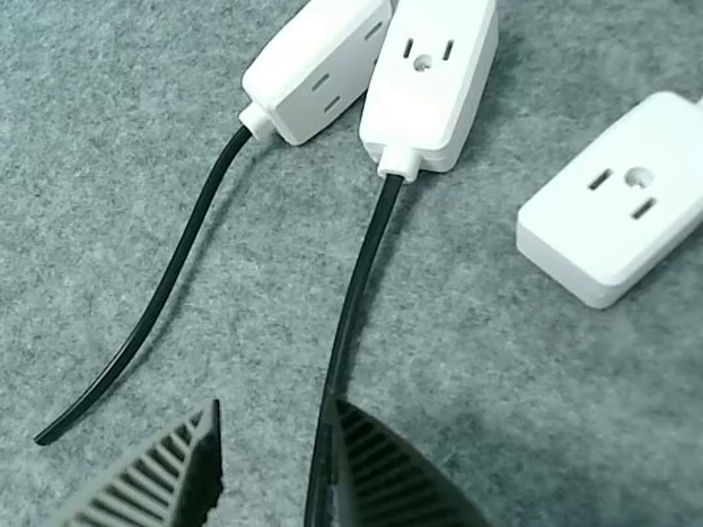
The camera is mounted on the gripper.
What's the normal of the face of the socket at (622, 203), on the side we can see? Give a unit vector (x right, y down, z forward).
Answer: [-0.24, -0.41, -0.88]
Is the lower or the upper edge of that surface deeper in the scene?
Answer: Upper.
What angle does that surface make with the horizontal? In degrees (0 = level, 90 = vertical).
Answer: 1 degree.
